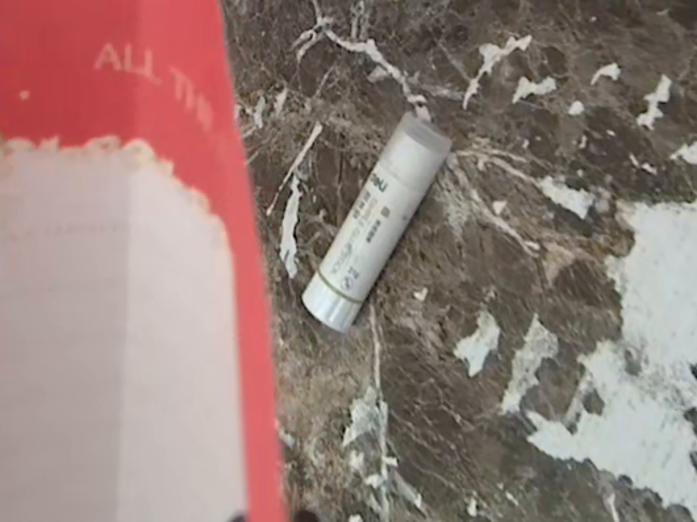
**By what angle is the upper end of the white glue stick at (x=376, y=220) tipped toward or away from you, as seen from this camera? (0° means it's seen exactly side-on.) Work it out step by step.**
Ends: upper (x=430, y=123); lower (x=319, y=321)
Axis, lower to upper (right, down, forward): x=0.51, y=-0.81, z=-0.27
Result: 13 degrees toward.

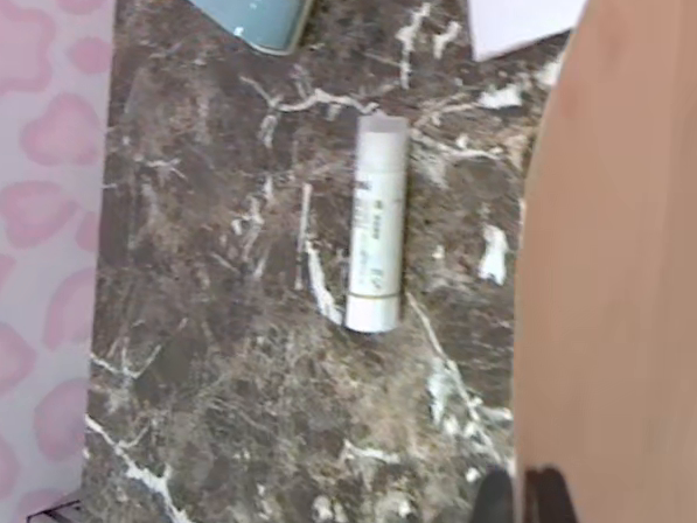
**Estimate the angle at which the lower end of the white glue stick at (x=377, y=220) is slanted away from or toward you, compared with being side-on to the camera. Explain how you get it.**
Ends: lower (x=372, y=332); upper (x=382, y=115)
Axis, upper to lower (right, down, forward): x=-0.02, y=0.99, z=0.16
Result: 7 degrees away.

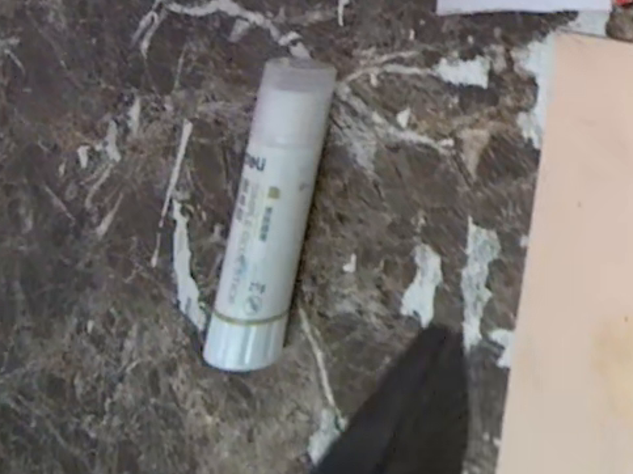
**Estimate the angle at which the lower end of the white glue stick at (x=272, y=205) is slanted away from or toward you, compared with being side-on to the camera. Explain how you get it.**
Ends: lower (x=238, y=371); upper (x=303, y=59)
Axis, upper to lower (right, down, forward): x=-0.12, y=0.95, z=0.30
Result: 16 degrees away.

